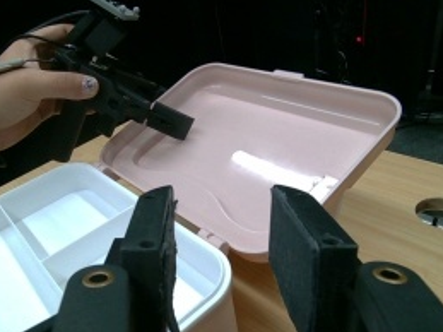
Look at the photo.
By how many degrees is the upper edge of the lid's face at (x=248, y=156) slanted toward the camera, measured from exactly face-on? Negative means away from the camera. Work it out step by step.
Normal (right, down, forward): [-0.22, -0.66, -0.71]
Result: -44
